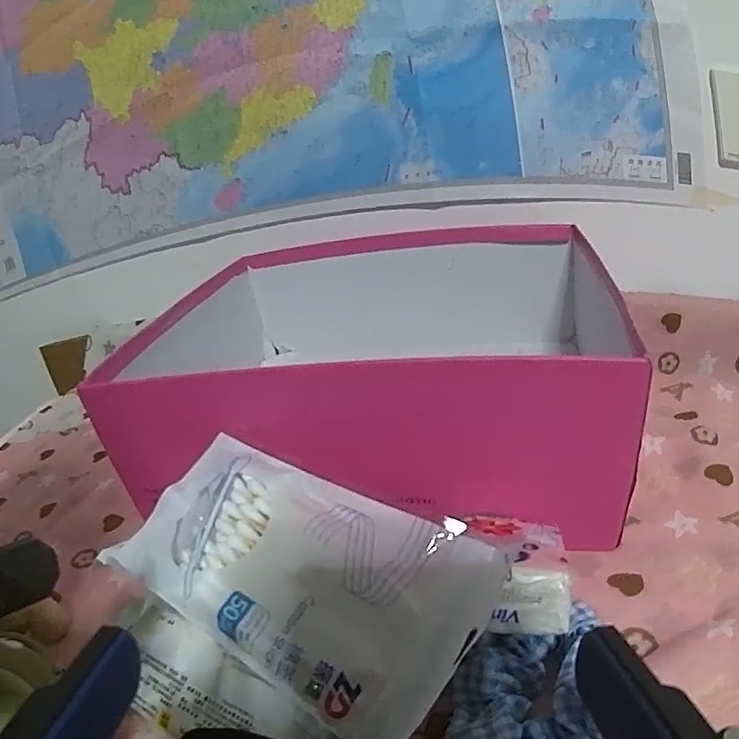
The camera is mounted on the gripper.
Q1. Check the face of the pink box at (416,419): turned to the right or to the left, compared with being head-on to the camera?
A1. To the left.

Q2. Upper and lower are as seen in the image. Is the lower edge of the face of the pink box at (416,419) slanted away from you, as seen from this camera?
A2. Yep.

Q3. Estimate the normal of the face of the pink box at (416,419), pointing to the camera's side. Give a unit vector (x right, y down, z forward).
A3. x=-0.23, y=0.46, z=-0.86

